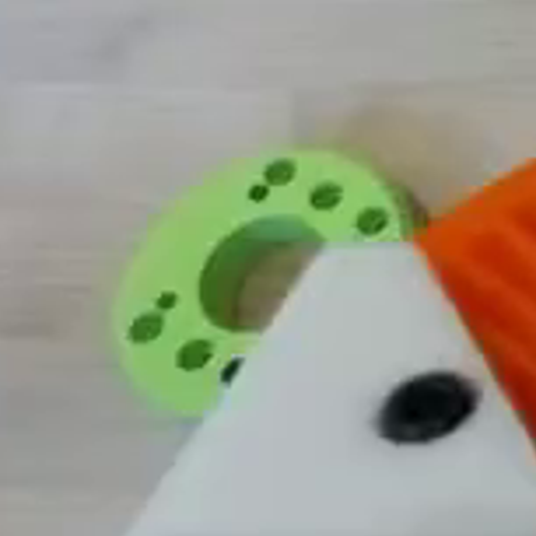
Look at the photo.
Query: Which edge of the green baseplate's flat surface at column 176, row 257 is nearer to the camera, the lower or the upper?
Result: lower
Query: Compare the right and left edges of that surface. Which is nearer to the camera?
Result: right
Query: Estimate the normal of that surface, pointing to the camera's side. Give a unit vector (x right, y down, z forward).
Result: [-0.45, -0.37, -0.81]
